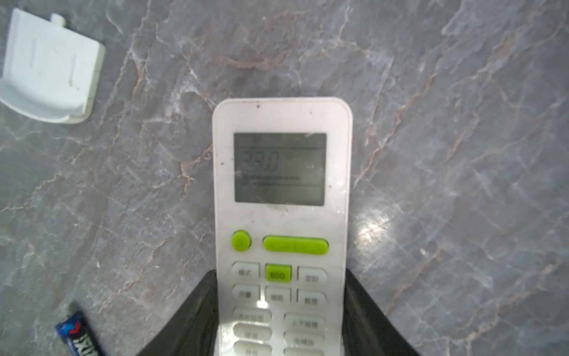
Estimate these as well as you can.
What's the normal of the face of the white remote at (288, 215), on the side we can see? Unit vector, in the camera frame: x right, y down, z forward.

(-0.10, 0.14, -0.99)

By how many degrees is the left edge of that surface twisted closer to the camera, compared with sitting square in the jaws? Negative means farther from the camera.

-8

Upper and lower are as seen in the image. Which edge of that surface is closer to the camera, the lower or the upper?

Upper

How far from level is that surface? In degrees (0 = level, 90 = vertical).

1 degree

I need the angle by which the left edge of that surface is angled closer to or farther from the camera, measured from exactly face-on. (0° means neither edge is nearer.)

Farther by 5 degrees

